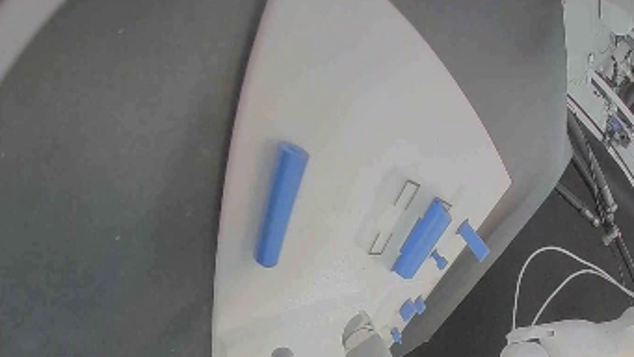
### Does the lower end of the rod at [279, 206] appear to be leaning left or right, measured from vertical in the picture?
Left

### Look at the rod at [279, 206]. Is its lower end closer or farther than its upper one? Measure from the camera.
Farther

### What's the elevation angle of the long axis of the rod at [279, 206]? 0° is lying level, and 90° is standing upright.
1 degree

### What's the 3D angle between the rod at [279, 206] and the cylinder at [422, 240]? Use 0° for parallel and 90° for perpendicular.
2 degrees

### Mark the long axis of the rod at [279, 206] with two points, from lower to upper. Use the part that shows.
[263, 267] and [297, 145]

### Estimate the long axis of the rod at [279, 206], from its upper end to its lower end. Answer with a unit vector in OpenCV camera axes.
x=-0.37, y=0.88, z=0.28

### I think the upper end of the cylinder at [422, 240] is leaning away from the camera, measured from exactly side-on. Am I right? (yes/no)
No

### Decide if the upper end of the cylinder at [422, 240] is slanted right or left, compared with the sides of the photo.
Right

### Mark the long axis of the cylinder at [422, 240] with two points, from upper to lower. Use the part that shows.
[446, 204] and [398, 275]

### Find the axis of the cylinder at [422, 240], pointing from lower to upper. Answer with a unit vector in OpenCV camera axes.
x=0.40, y=-0.87, z=-0.29

